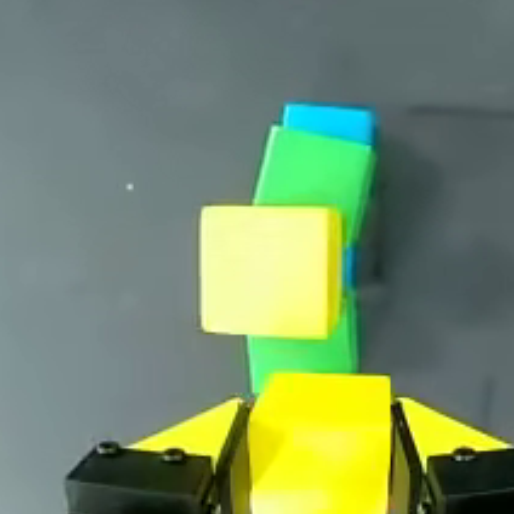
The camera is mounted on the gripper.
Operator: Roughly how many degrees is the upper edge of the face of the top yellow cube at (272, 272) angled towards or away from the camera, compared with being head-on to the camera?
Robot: 6° towards
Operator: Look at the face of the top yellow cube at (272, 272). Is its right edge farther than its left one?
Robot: No
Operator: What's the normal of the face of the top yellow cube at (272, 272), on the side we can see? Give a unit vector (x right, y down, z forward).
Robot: [-0.27, 0.07, -0.96]
